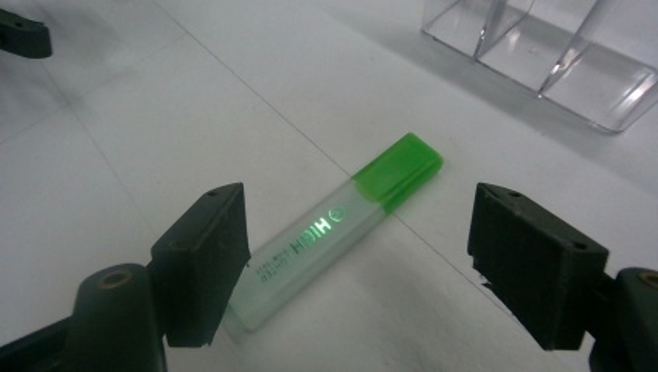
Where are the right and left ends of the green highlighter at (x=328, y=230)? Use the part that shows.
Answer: (x=428, y=143) and (x=221, y=322)
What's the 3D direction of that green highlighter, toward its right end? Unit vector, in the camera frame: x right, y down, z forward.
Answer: [0.75, -0.61, 0.26]
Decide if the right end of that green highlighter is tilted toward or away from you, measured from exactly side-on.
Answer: Away.
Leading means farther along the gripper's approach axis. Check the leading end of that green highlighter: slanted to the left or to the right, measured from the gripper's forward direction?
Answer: Right.
